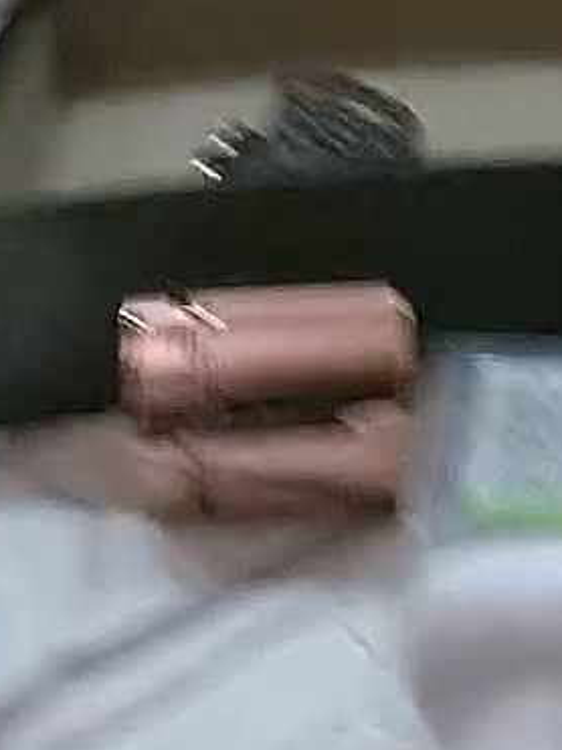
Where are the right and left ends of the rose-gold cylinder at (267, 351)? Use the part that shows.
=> (416, 336) and (119, 368)
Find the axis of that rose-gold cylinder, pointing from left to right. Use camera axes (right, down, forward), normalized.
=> (0.99, -0.10, 0.03)
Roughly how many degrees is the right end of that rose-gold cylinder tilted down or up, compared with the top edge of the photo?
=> up by 6 deg
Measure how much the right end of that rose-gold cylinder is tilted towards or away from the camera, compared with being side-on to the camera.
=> away by 1 deg
